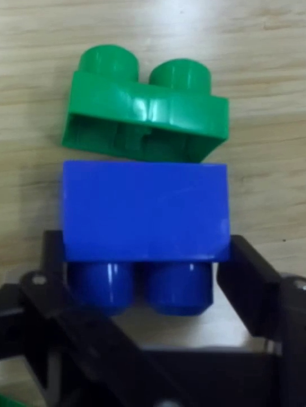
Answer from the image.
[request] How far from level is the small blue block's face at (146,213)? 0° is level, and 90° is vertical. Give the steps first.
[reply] Normal (right, down, forward): x=0.30, y=-0.09, z=-0.95
Up: x=0.29, y=-0.13, z=-0.95
Result: 3 degrees.
